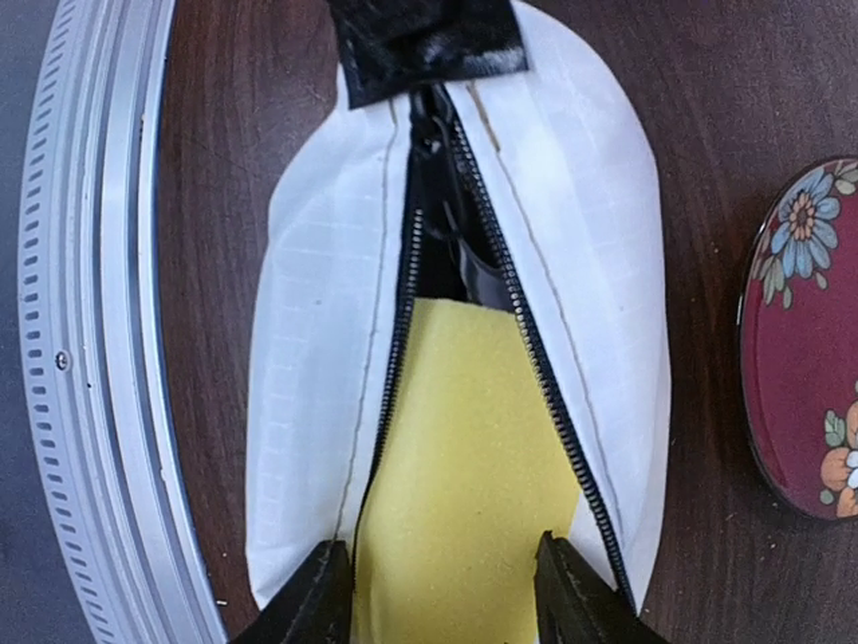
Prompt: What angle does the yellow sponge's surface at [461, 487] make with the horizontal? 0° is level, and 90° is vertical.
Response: 10 deg.

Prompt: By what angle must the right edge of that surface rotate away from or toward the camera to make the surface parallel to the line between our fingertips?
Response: Turn it 3 deg toward the camera.

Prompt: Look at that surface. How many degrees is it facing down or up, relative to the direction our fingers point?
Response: 20 deg up.

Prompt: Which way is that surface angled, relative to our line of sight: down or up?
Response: Down.

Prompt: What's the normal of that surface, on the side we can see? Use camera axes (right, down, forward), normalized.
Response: [0.03, 0.08, -1.00]

